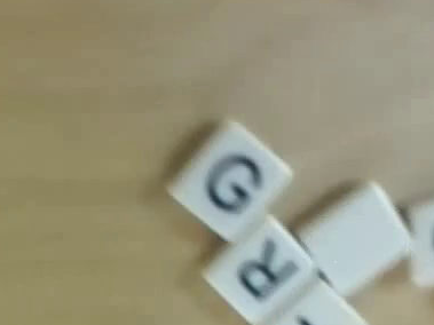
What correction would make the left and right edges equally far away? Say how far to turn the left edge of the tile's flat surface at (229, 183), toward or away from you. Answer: Turn it 18 deg away from me
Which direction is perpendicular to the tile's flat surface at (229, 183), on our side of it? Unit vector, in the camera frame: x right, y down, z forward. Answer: (0.29, 0.15, -0.94)
